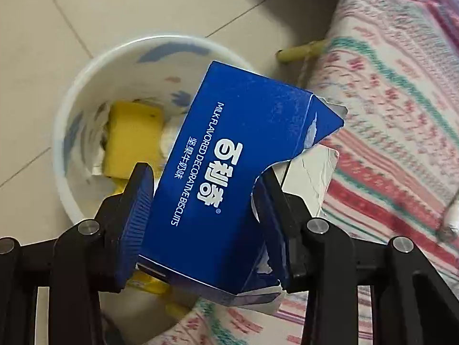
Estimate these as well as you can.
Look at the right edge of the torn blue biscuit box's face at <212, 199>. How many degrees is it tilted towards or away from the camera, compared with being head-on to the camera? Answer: 5 deg towards the camera
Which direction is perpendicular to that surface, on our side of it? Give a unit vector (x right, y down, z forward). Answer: [-0.02, -0.07, -1.00]
